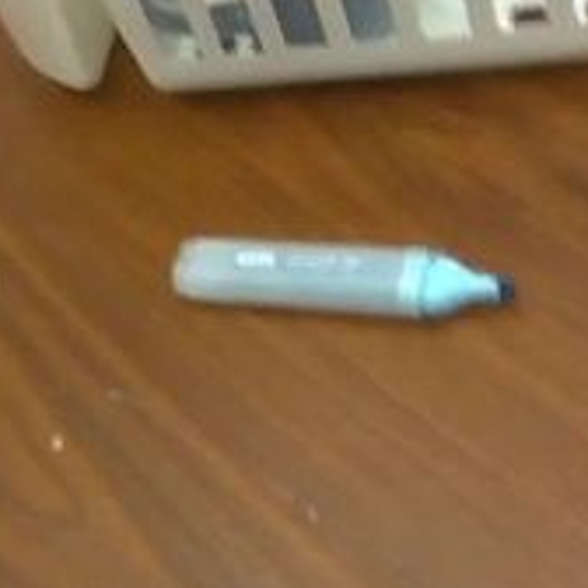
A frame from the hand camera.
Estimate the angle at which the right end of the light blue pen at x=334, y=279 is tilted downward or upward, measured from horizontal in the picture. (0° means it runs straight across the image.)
Downward by 5 degrees.
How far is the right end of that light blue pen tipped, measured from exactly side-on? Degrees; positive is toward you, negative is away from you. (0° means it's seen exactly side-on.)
15
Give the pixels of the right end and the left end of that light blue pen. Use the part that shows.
x=512, y=294 and x=173, y=266
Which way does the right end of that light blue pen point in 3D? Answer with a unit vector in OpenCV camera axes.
x=0.96, y=0.09, z=-0.28
